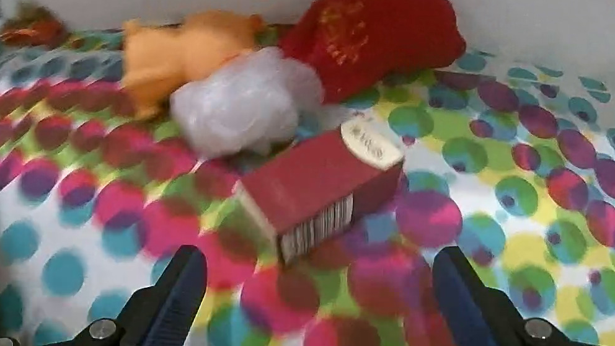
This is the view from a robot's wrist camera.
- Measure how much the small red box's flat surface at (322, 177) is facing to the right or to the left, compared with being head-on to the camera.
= 2° to the right
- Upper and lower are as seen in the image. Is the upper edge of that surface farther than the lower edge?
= Yes
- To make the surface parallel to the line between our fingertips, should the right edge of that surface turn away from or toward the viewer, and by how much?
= Turn it 2° toward the viewer
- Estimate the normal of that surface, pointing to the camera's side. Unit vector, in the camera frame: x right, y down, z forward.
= x=0.00, y=-0.55, z=-0.83
